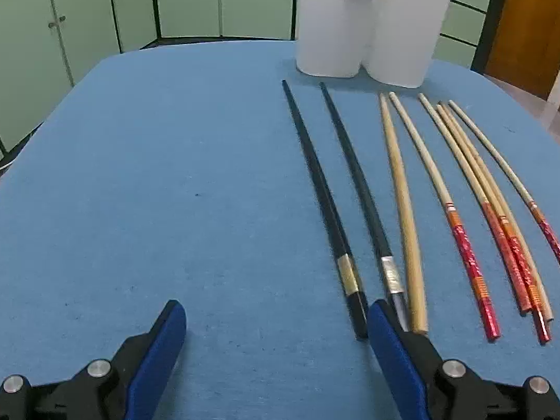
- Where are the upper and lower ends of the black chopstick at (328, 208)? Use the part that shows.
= (283, 80) and (366, 337)
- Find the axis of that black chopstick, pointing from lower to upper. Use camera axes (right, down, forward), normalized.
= (-0.13, -0.72, 0.68)
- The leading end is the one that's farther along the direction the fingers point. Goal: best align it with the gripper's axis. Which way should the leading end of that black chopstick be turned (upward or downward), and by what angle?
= turn it down by 34°
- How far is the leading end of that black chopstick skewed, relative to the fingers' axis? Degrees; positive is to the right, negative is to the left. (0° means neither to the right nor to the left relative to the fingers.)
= -9
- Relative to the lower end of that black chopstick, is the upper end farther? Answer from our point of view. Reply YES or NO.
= YES
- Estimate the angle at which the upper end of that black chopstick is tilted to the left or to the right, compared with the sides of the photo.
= left by 18°
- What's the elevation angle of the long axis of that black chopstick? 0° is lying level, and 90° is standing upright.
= 1°
